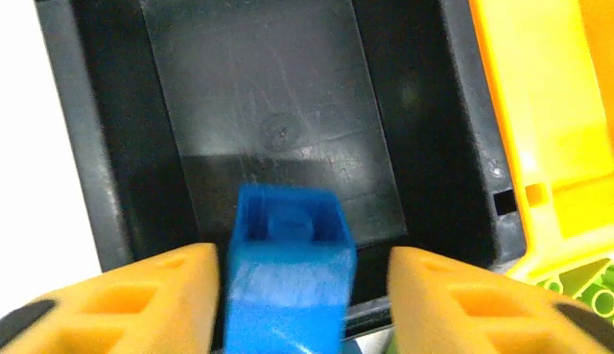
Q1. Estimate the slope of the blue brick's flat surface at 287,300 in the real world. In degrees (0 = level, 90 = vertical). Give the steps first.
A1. Normal (right, down, forward): x=0.11, y=0.07, z=-0.99
Up: x=0.13, y=0.12, z=-0.98
Result: 3 degrees

